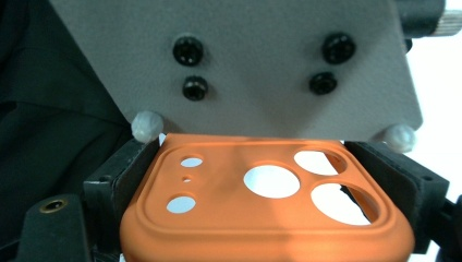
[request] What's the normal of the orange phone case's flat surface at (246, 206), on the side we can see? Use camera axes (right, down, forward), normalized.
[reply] [-0.01, -0.86, -0.51]
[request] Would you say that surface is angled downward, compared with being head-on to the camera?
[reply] Nope.
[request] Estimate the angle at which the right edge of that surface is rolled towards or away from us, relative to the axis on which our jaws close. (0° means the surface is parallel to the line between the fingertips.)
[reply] 1 degree towards.
